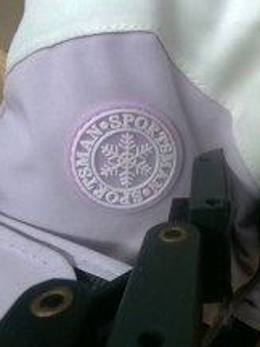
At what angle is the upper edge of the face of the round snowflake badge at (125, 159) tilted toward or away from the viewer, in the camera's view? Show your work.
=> Normal (right, down, forward): (-0.21, 0.17, -0.96)
Result: 8° toward the viewer
